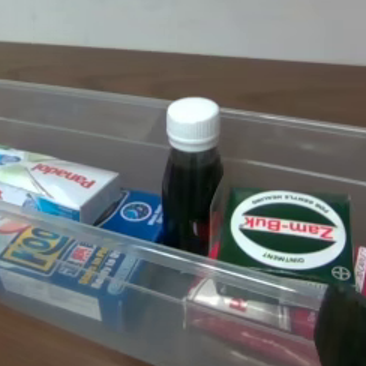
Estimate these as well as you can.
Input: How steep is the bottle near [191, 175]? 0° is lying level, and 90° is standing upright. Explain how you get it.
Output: Ends: upper [197, 98]; lower [185, 253]
Axis, lower to upper (right, down, forward): x=0.07, y=-0.88, z=-0.47
Up: x=0.00, y=-0.80, z=-0.60
Result: 80°
